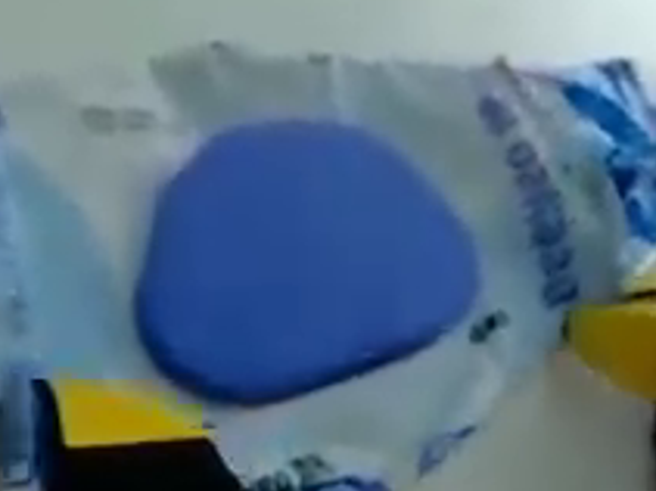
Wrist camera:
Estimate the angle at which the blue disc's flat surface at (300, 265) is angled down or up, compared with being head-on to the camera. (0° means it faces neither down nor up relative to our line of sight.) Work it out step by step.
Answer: Normal (right, down, forward): (0.51, -0.40, -0.76)
Result: Up by 25 degrees
